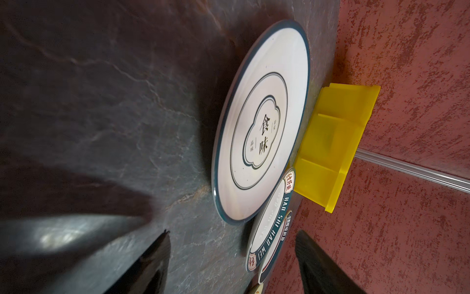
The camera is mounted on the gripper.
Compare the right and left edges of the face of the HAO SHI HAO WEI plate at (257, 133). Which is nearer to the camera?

The left edge.

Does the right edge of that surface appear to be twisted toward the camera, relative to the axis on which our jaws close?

No.

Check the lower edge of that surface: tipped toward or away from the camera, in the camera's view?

Away from the camera.

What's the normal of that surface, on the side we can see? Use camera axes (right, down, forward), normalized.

(0.80, 0.32, -0.51)

